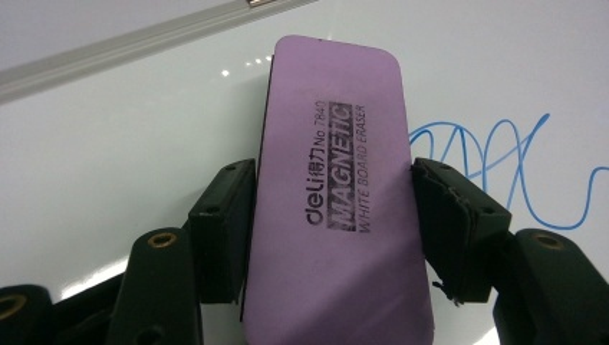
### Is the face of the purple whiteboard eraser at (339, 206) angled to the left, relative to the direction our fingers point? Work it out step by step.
Normal (right, down, forward): (0.12, -0.39, -0.91)
Fingers: (0.00, -0.30, 0.95)
Result: No

